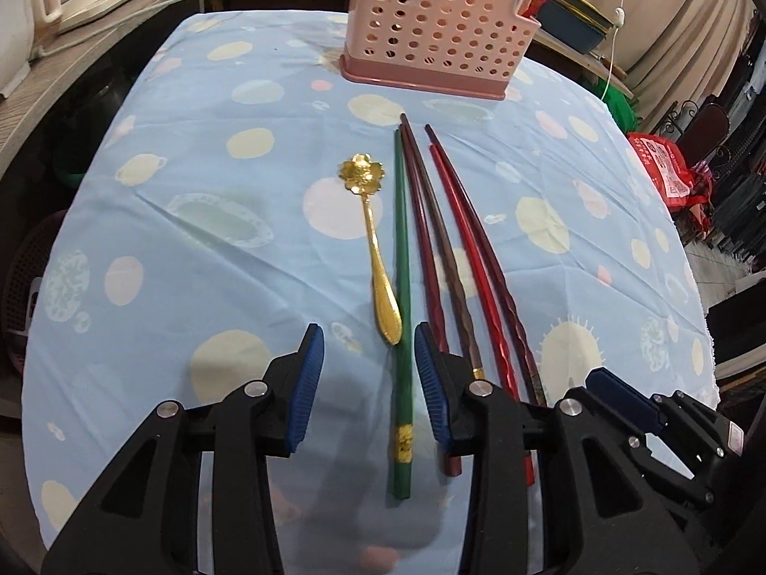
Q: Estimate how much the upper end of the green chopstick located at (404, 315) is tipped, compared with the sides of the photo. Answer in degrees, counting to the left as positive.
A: 1
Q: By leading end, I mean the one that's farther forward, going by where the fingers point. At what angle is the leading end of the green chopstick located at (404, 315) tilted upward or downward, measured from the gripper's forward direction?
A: up by 45 degrees
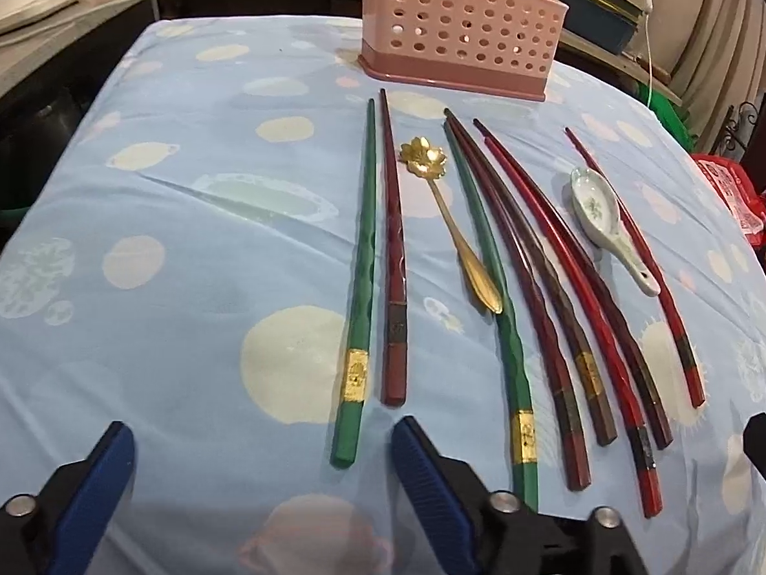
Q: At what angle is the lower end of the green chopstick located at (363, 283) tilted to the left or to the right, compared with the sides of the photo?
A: left by 4 degrees
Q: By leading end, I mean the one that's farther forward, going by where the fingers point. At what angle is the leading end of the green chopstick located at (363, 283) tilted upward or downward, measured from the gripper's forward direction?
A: up by 41 degrees
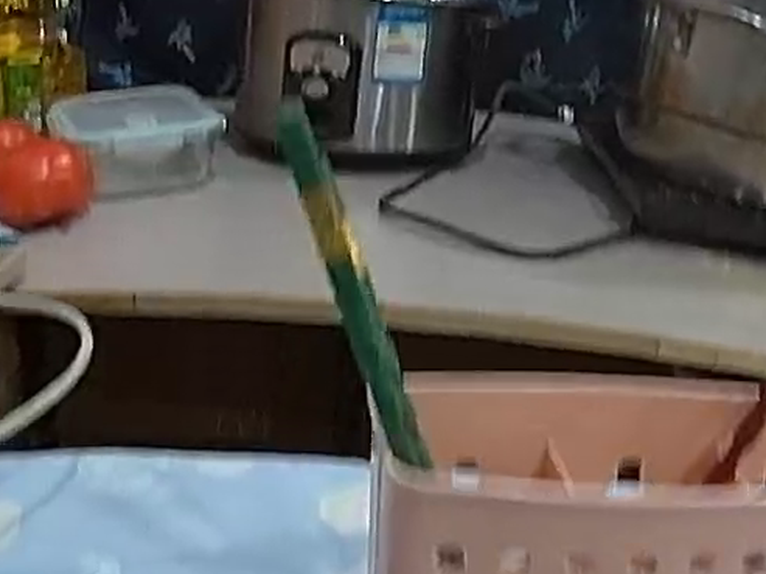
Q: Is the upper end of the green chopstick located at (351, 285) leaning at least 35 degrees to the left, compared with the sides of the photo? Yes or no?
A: no
